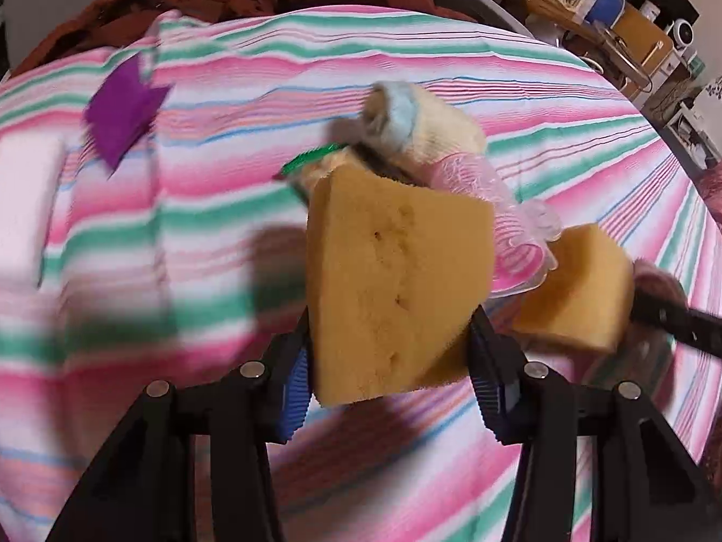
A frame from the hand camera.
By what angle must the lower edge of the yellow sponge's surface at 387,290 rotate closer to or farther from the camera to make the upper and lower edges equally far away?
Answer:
turn it 5 degrees closer to the camera
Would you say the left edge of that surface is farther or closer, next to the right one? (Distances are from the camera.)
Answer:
closer
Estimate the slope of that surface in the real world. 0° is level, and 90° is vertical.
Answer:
26 degrees
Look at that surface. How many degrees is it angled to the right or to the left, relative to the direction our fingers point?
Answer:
21 degrees right
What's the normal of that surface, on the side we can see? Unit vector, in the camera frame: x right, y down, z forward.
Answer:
(0.26, 0.03, -0.97)
